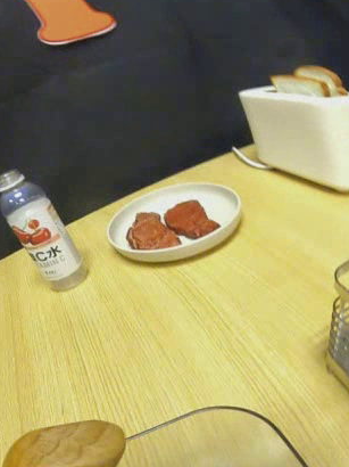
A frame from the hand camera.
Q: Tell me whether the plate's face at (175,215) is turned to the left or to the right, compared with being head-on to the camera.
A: Left
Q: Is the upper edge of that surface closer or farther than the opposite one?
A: Farther
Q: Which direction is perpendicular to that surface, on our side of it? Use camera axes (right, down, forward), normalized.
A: [-0.30, -0.78, -0.55]
